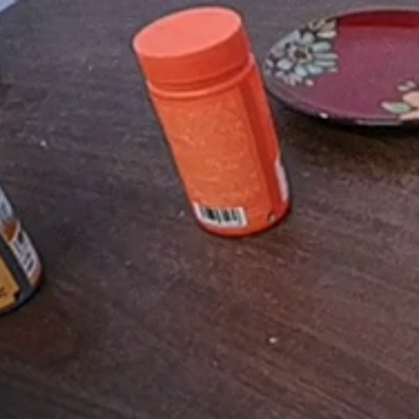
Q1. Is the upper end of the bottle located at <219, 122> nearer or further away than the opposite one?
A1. nearer

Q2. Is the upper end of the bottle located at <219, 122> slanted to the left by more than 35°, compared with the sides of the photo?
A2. no

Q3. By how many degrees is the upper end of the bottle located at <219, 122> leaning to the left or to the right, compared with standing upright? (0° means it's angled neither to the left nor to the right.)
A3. right by 1°

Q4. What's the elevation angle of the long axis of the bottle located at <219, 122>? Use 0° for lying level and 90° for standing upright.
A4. 87°

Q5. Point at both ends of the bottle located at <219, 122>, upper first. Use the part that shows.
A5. <183, 11> and <249, 234>

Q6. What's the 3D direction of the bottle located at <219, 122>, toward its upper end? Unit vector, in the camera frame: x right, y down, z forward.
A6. [-0.22, -0.82, -0.54]

